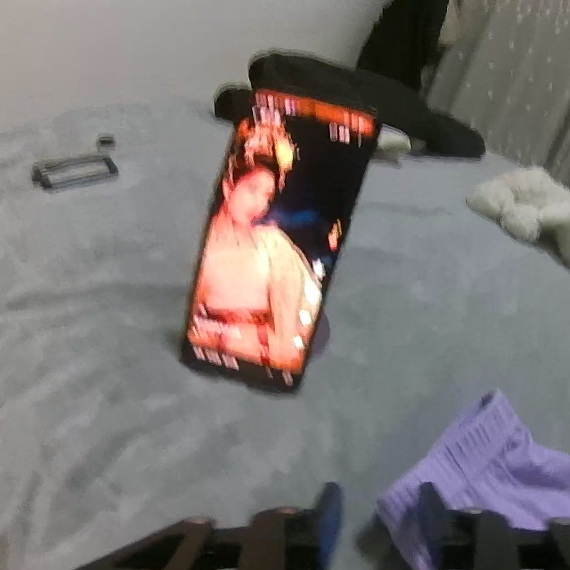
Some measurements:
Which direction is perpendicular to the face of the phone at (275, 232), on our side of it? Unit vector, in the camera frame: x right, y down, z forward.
[-0.15, 0.11, -0.98]
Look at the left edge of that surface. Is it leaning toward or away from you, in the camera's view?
away
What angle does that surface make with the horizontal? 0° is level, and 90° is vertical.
66 degrees
